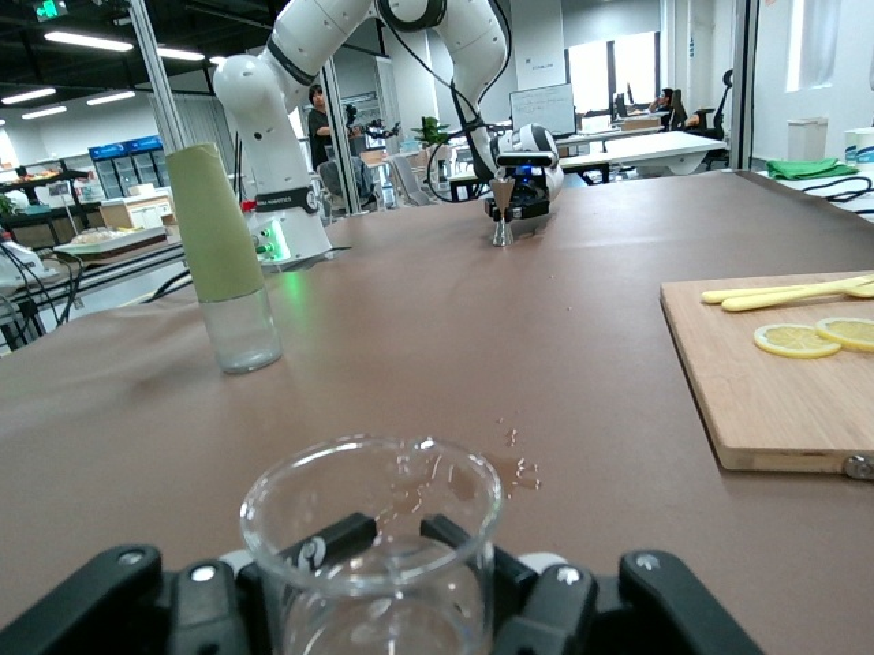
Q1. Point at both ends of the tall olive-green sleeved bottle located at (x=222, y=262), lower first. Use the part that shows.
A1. (x=255, y=369) and (x=186, y=146)

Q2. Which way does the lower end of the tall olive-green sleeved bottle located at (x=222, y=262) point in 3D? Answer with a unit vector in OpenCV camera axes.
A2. [0.18, 0.94, 0.29]

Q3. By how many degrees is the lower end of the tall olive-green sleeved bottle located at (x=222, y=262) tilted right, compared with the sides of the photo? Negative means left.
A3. 17

